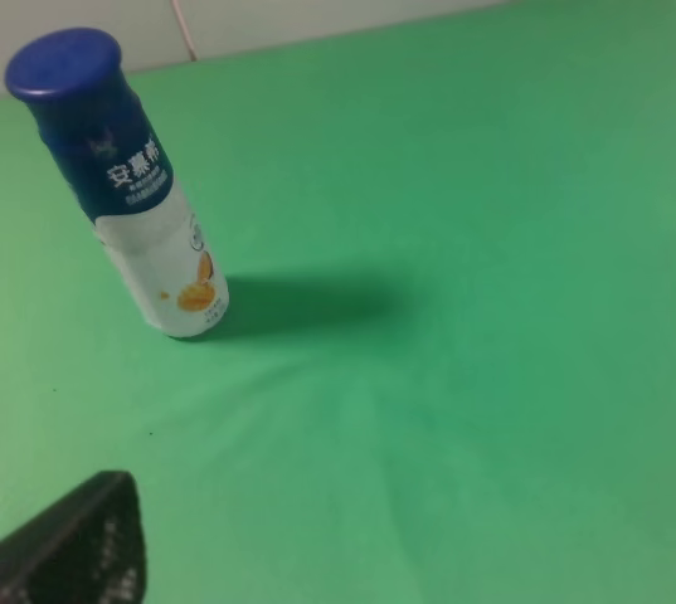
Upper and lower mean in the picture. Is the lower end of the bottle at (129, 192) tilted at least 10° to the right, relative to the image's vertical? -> yes
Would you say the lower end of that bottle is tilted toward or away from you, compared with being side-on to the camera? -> away
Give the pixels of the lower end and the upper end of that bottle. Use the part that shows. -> (198, 333) and (51, 33)
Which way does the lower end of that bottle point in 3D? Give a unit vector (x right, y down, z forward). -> [0.13, 0.61, 0.78]
